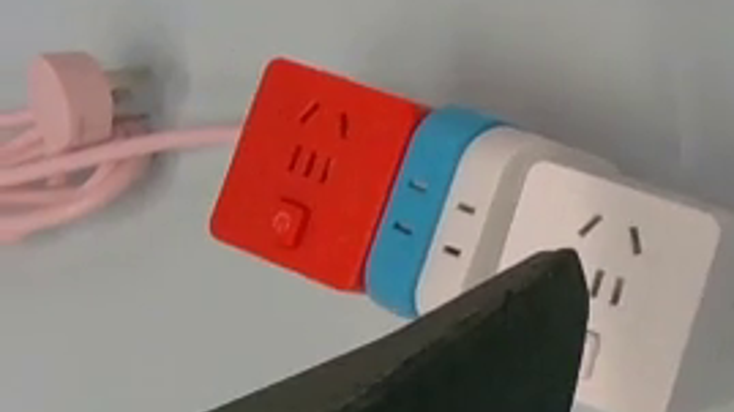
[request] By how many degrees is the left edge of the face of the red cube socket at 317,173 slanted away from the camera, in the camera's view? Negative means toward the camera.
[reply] 44
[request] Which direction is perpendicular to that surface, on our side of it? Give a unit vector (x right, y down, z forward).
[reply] (-0.66, -0.14, -0.74)
